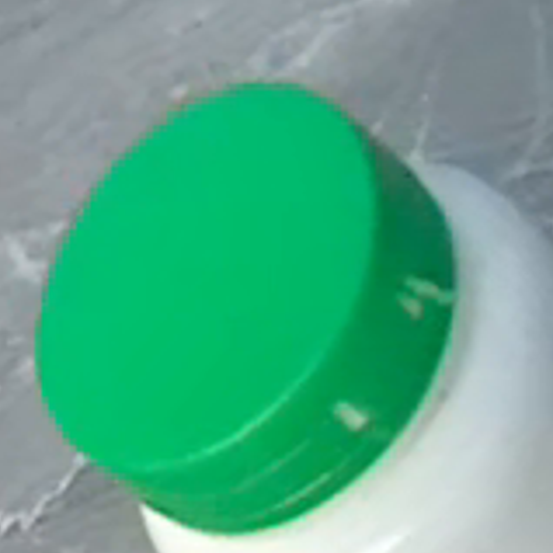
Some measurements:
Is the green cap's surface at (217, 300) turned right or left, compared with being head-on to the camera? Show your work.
Normal (right, down, forward): x=-0.55, y=-0.42, z=-0.72
Result: Left.
